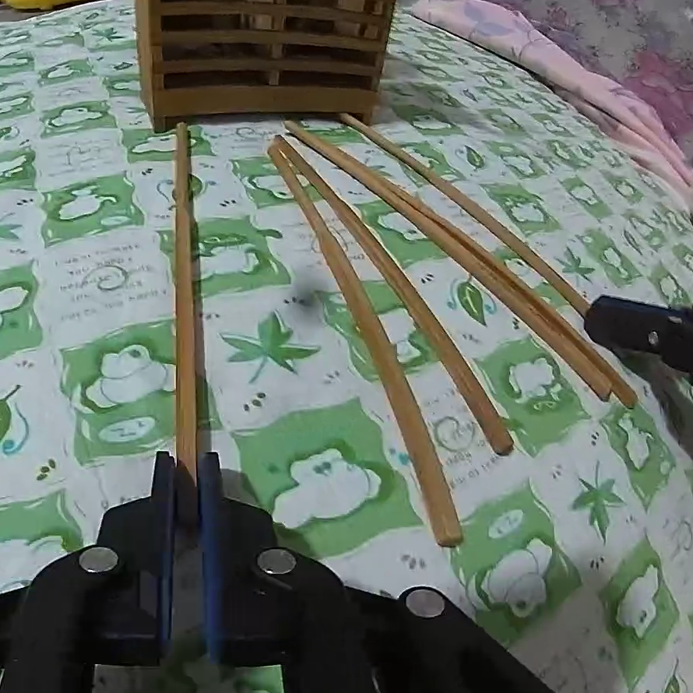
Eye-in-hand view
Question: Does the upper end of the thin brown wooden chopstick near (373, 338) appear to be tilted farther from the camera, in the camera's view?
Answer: yes

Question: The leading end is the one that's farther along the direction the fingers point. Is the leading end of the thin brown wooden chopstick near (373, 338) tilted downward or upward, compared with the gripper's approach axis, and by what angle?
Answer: 38 deg upward

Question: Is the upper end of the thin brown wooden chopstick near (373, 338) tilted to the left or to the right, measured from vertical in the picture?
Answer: to the left

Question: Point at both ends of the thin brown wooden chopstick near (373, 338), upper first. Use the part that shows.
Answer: (269, 140) and (454, 545)

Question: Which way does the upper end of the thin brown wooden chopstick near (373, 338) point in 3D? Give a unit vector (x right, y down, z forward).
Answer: (-0.34, -0.79, 0.51)

